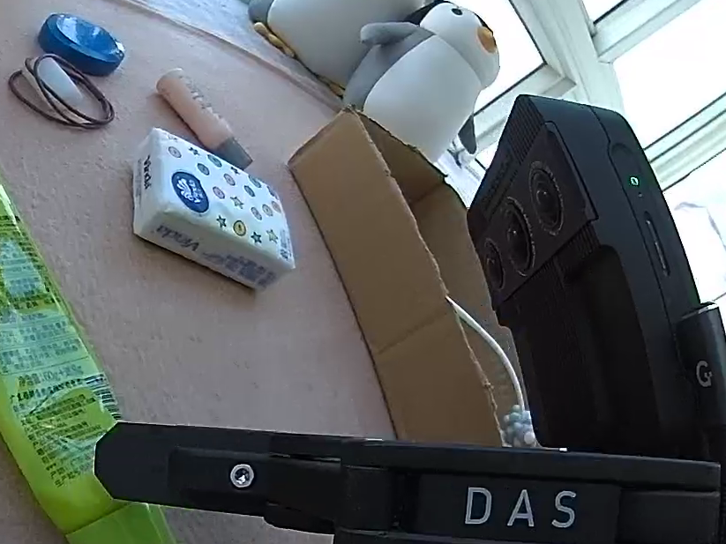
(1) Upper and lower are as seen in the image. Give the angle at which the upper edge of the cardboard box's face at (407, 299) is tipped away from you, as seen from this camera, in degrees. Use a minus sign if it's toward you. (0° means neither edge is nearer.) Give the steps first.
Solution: Normal (right, down, forward): [-0.57, -0.13, -0.81]
Result: 7
